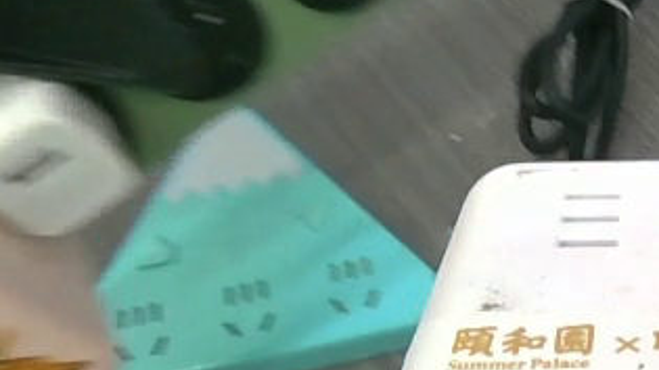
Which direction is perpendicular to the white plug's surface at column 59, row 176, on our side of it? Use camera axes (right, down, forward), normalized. (0.32, 0.45, -0.84)
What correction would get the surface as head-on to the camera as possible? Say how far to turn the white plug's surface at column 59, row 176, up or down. turn it up by 26°
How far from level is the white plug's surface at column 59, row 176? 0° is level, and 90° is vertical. 75°
